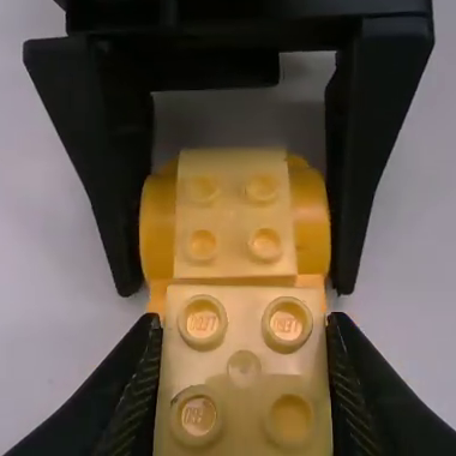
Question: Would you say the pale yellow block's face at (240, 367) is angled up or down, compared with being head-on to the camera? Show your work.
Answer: Normal (right, down, forward): (-0.02, -0.43, -0.90)
Result: up

